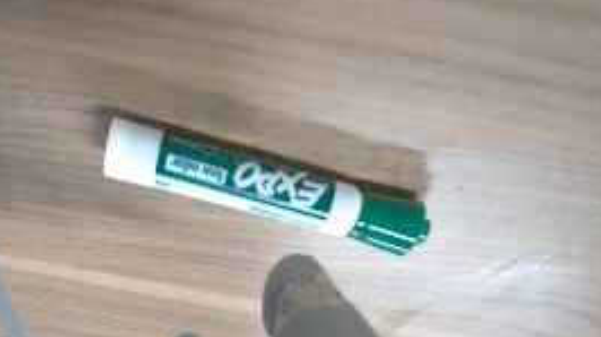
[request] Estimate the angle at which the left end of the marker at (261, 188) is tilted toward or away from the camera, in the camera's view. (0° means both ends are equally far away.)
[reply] Toward by 13 deg.
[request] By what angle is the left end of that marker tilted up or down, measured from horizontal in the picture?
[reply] Up by 15 deg.
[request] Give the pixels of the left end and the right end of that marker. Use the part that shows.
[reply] (106, 146) and (428, 232)
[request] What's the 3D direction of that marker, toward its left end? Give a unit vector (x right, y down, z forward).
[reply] x=-0.93, y=-0.27, z=-0.26
